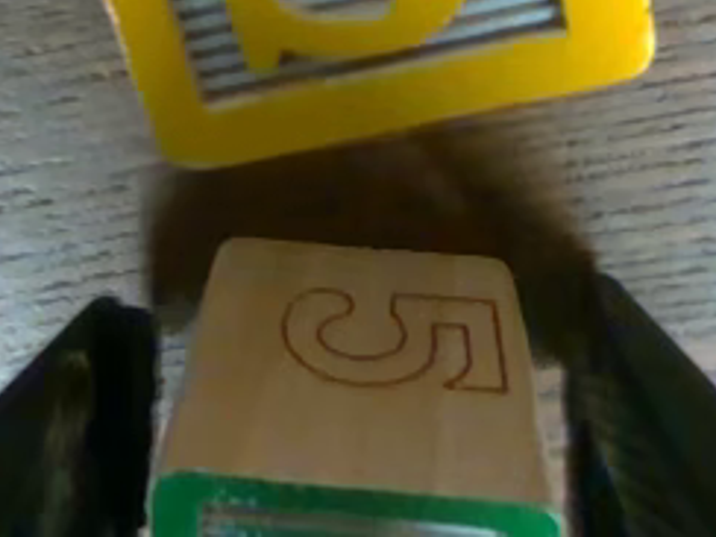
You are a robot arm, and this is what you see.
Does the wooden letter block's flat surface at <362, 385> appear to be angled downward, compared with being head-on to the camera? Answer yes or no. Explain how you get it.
Normal (right, down, forward): [0.03, -0.75, -0.67]
Result: no
